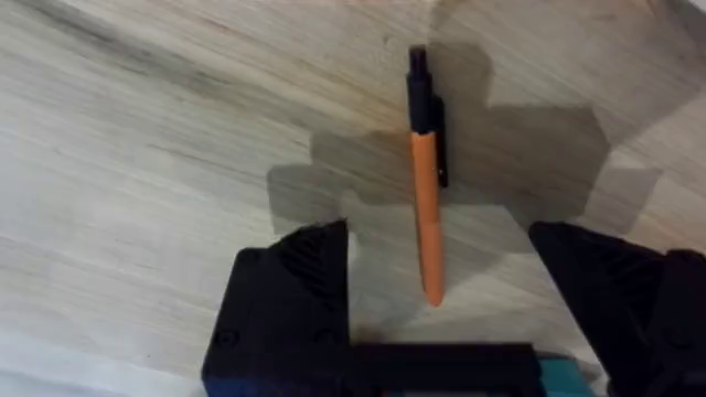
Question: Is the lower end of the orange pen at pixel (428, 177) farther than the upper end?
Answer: yes

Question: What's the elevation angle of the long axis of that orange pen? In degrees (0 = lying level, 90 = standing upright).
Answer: 0°

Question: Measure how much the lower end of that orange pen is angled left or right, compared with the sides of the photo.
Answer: 2° right

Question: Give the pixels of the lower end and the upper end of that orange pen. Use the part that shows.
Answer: (433, 304) and (422, 45)

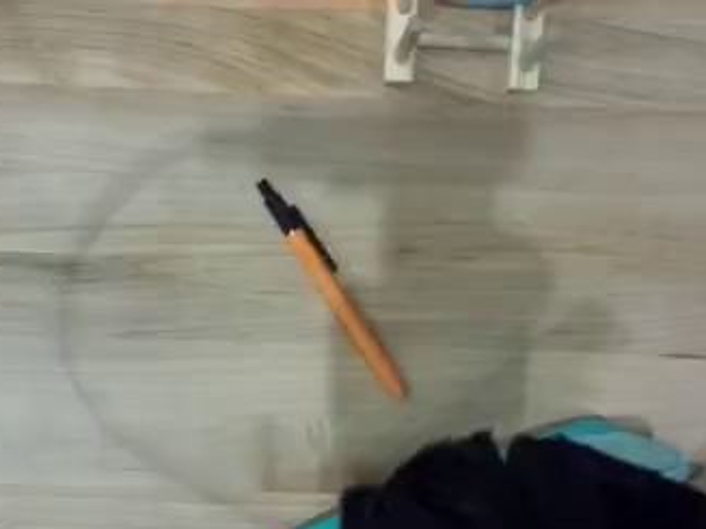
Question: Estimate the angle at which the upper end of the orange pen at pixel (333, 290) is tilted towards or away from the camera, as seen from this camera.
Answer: 1° towards

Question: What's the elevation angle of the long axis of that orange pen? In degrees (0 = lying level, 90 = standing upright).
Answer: 1°

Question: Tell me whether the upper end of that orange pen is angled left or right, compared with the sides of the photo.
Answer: left

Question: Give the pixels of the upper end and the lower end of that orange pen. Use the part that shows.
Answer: (263, 179) and (401, 398)

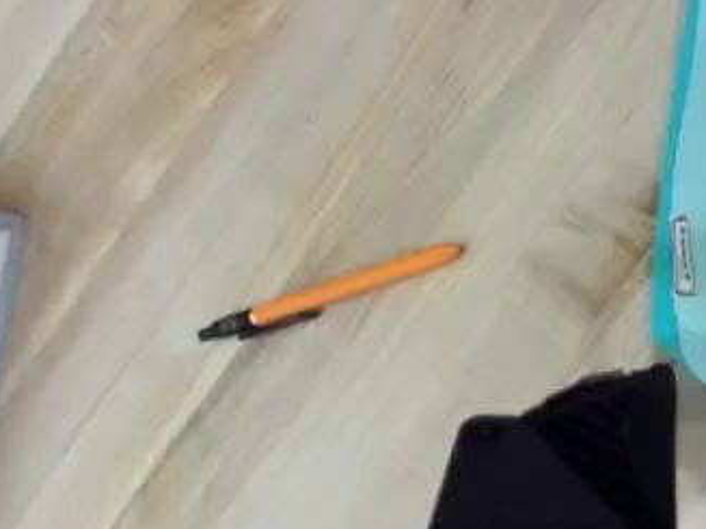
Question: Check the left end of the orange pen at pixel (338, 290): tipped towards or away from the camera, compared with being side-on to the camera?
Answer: away

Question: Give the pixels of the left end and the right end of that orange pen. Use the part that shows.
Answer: (201, 341) and (461, 246)

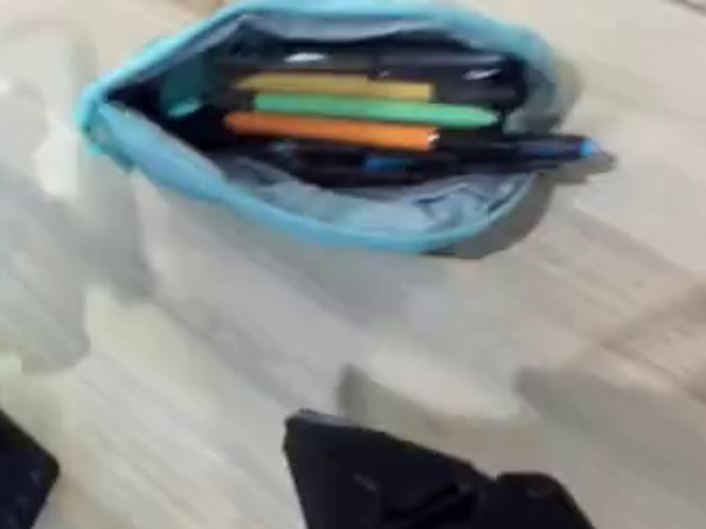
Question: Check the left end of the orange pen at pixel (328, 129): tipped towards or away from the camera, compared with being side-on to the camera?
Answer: away

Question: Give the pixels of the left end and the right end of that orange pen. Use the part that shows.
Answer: (225, 121) and (437, 139)

